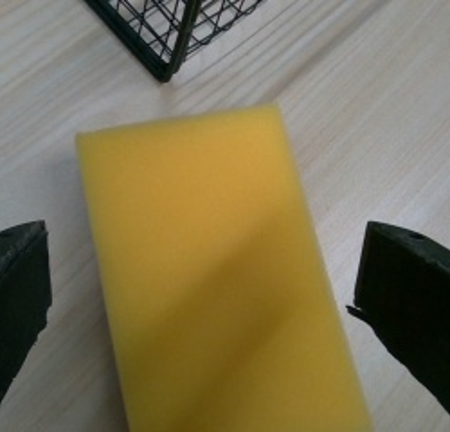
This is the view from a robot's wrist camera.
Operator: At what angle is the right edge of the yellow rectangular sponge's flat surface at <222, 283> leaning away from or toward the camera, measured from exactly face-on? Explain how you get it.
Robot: Normal (right, down, forward): [0.25, -0.20, -0.95]
Result: away by 14°
